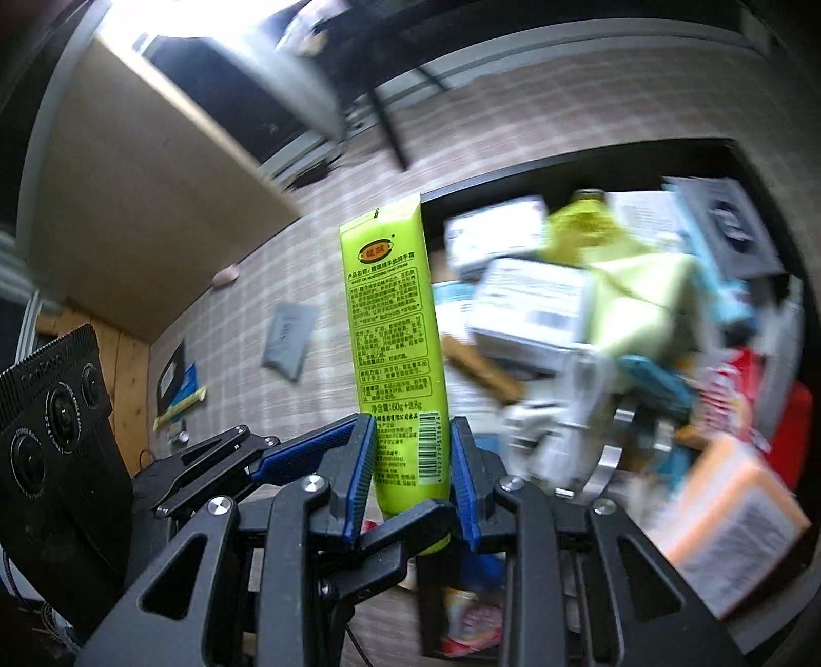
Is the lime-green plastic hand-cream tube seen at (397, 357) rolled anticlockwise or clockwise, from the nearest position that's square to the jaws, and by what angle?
7° anticlockwise.
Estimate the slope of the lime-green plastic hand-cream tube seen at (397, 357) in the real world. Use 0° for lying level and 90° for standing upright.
11°.
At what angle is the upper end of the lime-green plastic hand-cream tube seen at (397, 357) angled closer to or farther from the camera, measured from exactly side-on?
2° farther.
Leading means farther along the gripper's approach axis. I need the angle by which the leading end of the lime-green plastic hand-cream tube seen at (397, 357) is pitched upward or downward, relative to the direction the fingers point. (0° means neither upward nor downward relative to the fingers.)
71° up.
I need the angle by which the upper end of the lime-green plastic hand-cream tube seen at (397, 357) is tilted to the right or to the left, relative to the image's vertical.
7° left.
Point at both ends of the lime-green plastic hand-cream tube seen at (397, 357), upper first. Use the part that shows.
(379, 197) and (417, 515)
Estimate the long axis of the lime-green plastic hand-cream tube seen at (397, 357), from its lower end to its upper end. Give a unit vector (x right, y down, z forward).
x=-0.12, y=-0.99, z=0.10
